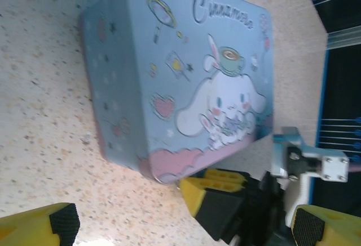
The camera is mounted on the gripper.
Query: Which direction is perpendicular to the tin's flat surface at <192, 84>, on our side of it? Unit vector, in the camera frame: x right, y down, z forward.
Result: [0.69, 0.03, -0.72]
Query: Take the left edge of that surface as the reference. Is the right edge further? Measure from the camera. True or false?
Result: true
